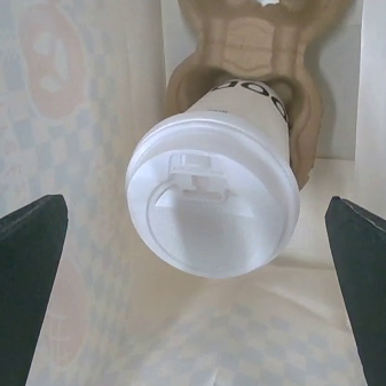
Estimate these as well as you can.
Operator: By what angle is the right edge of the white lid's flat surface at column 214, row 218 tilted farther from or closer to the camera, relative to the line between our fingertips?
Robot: 15° closer to the camera.
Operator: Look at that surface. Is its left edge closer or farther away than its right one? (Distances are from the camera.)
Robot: Farther away.
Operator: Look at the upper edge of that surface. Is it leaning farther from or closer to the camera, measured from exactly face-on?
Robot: Closer to the camera.
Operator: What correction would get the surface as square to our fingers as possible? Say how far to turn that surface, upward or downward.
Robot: Turn it 25° downward.
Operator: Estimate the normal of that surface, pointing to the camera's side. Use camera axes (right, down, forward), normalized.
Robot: x=-0.28, y=0.49, z=-0.83
